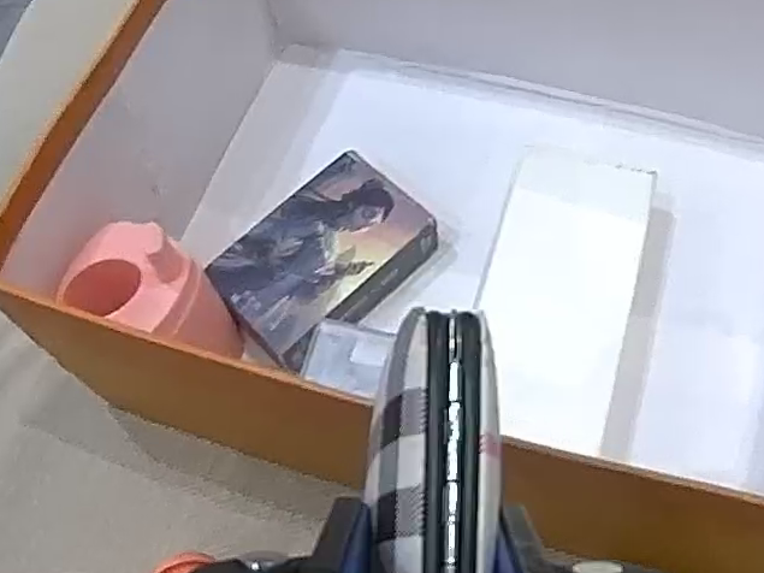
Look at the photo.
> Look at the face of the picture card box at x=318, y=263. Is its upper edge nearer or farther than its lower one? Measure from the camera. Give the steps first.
Normal (right, down, forward): [-0.15, -0.47, -0.87]
Result: farther
